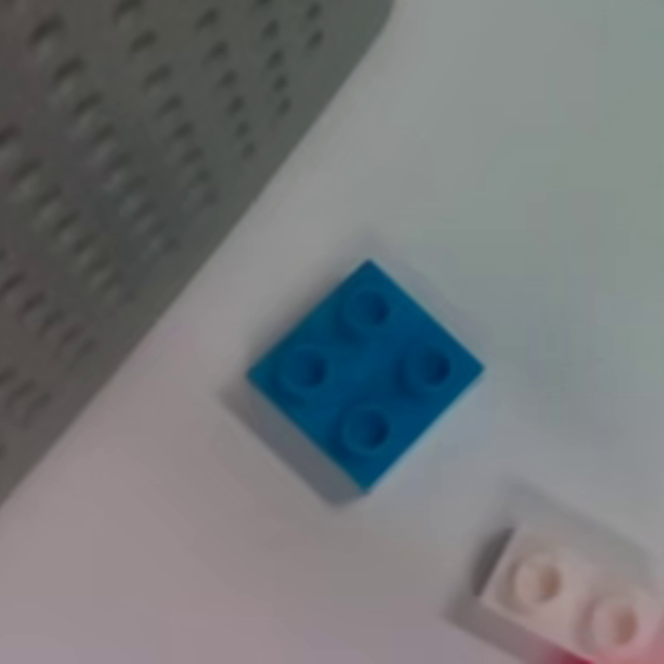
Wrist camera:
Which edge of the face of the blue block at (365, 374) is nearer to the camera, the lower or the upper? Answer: Lower
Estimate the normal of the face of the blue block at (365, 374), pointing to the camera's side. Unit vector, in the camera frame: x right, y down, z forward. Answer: [-0.06, -0.20, -0.98]
